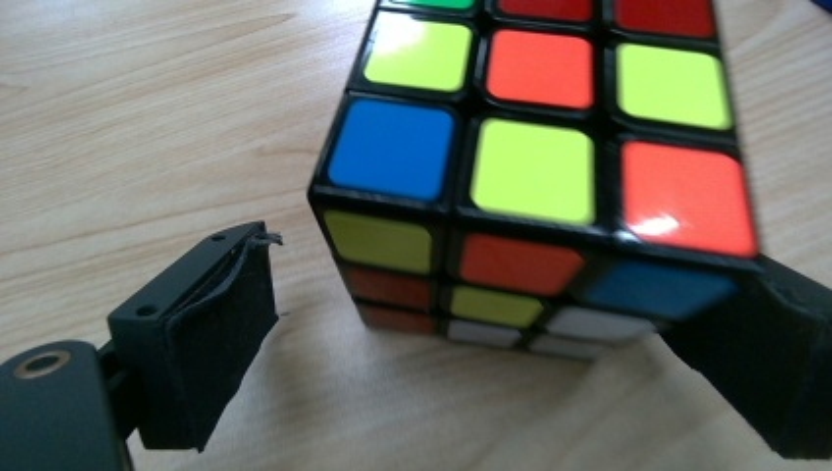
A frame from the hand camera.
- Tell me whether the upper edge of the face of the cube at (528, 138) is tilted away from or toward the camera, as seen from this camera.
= Away from the camera
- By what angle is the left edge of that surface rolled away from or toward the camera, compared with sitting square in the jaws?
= Away from the camera by 1°
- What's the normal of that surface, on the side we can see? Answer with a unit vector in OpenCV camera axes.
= (-0.02, -0.41, -0.91)
